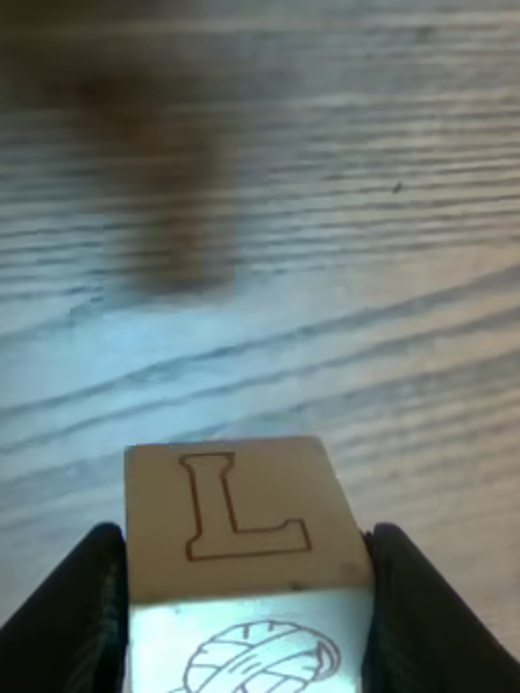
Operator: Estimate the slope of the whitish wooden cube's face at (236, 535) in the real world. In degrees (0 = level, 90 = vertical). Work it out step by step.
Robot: Normal (right, down, forward): x=0.03, y=-0.83, z=-0.56
Up: x=0.17, y=0.55, z=-0.82
Result: 90 degrees
